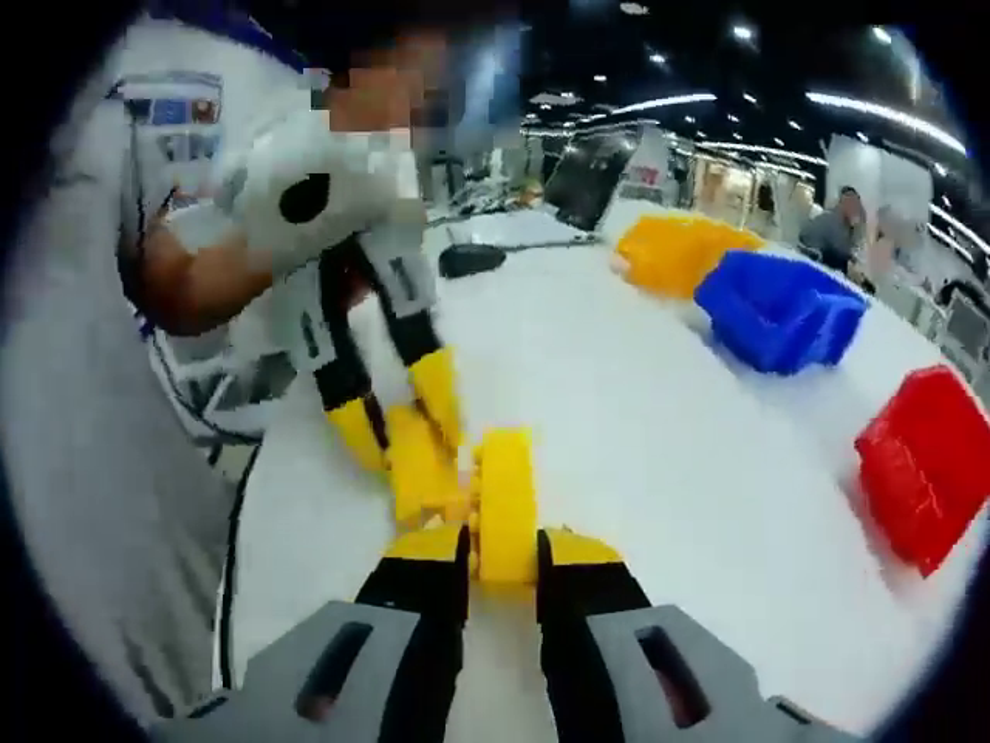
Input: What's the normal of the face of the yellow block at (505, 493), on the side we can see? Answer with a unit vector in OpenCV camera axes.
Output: (-0.05, -0.82, -0.56)
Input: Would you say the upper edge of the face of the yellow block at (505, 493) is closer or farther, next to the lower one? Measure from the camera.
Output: farther
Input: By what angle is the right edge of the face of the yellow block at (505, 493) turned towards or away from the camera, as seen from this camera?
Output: 2 degrees towards
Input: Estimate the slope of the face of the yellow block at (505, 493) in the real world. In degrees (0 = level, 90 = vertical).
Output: 3 degrees
